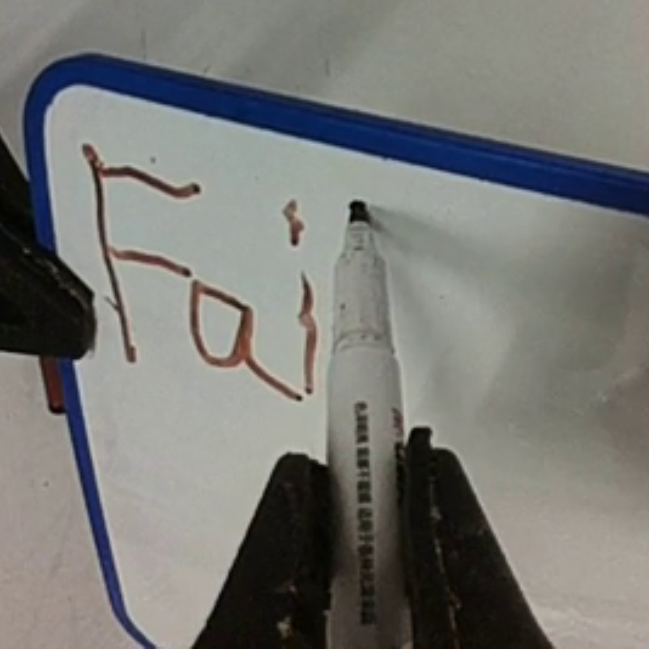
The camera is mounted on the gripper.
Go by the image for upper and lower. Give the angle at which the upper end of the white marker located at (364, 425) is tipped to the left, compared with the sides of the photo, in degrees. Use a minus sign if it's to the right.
2
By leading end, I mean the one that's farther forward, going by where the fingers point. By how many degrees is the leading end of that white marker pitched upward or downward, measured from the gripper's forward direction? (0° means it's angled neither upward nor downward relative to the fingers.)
Down by 7 deg.
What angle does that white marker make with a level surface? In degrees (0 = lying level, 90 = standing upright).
29 deg.
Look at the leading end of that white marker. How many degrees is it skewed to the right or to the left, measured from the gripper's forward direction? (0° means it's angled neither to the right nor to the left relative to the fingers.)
Left by 1 deg.
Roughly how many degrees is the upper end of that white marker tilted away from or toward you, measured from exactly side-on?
Away by 51 deg.
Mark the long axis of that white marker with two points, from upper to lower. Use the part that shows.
(358, 202) and (371, 648)
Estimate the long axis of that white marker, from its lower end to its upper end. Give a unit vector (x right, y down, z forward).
(0.02, -0.60, 0.80)
